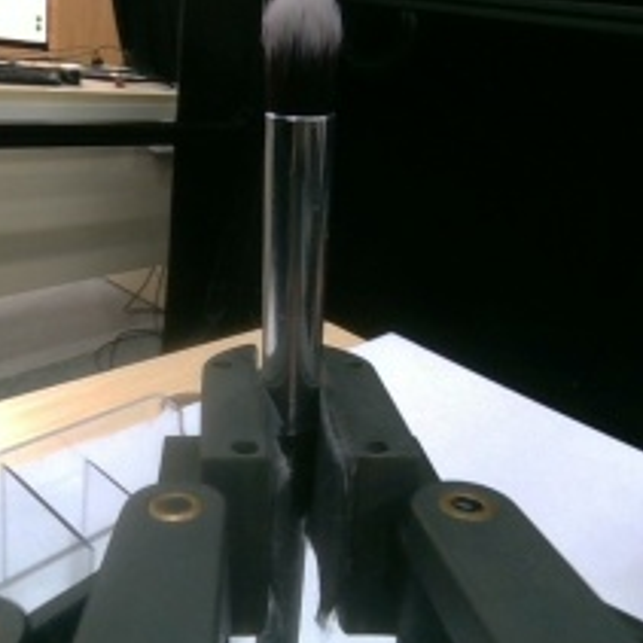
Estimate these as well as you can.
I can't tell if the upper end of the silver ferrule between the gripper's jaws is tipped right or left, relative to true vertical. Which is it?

Left

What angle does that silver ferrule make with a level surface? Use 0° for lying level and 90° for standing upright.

75 deg

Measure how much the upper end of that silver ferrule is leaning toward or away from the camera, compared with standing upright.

Away by 10 deg

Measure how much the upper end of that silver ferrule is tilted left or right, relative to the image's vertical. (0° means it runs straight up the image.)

Right by 2 deg

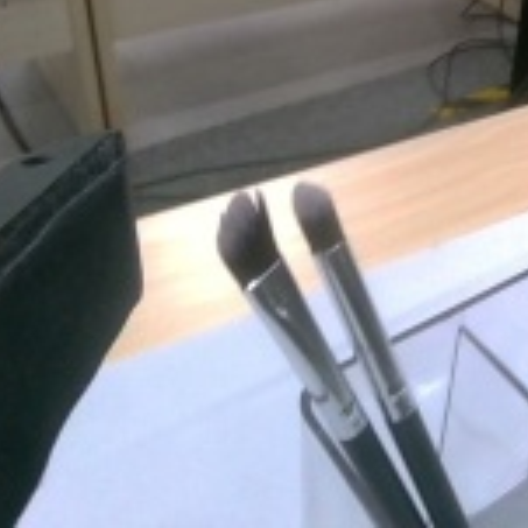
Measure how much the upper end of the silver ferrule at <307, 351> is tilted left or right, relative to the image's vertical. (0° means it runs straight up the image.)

Left by 29 deg

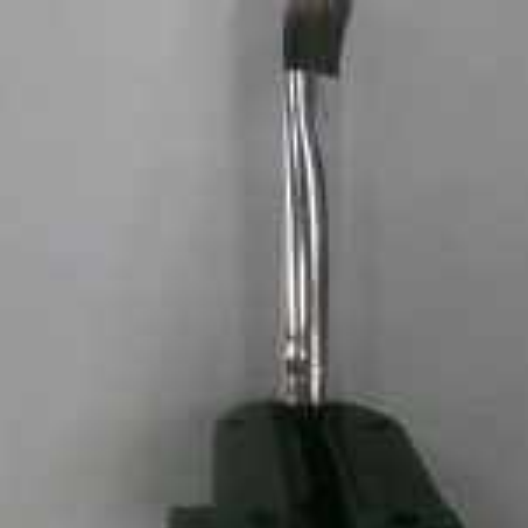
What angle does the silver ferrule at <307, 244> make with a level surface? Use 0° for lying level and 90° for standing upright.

0 deg

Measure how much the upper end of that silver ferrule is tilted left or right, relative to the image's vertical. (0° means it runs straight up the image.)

Right by 2 deg

